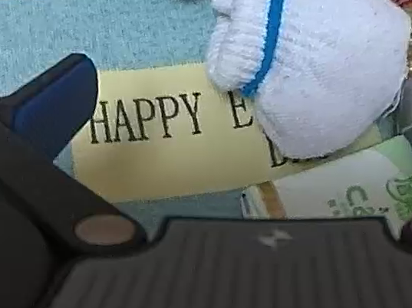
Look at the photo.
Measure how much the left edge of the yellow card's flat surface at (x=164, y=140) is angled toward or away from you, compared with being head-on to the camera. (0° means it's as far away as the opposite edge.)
0°
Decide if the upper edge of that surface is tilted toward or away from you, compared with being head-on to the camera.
away from me
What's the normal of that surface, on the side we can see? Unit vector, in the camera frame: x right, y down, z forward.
(0.06, -0.21, -0.98)
